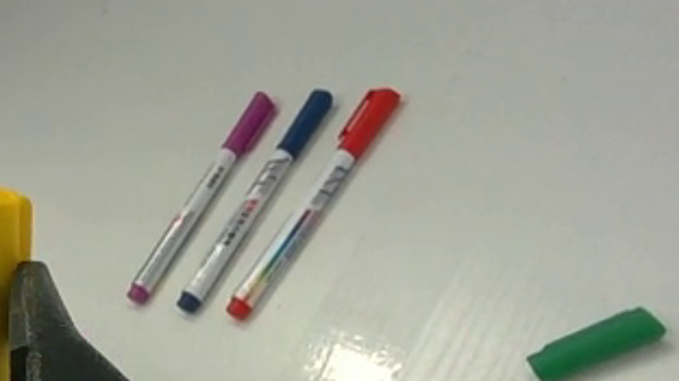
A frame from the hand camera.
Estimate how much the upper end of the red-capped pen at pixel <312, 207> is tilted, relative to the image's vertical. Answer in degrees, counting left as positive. -34
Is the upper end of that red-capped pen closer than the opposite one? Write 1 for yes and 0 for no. 0
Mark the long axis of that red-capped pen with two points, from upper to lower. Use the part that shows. <391, 89> and <237, 319>
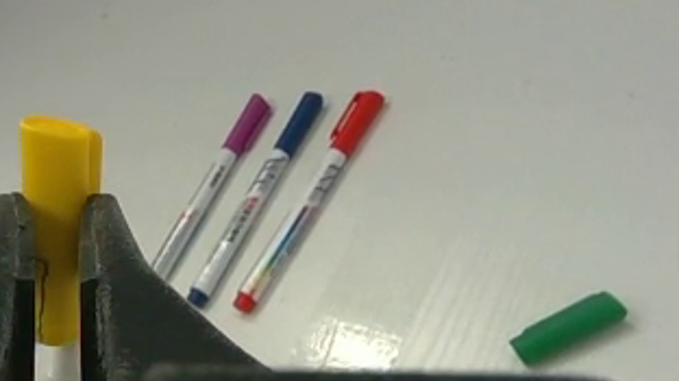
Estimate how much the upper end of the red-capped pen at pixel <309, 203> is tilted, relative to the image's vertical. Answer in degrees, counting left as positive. -31
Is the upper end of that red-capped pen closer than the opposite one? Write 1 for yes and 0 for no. 0
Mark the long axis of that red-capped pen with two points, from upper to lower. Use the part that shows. <376, 91> and <242, 312>
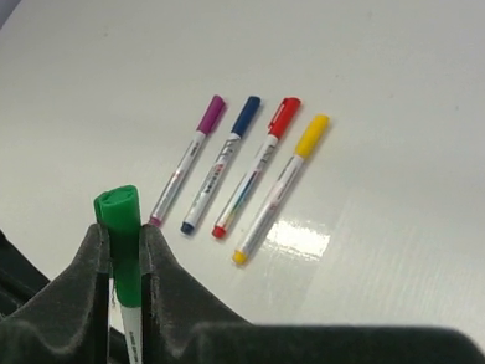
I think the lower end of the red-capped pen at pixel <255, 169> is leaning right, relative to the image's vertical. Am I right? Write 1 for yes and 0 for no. 0
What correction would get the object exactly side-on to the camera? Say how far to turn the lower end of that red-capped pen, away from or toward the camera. Turn it away from the camera by 21 deg.
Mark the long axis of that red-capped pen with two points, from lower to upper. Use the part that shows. <217, 238> and <294, 97>
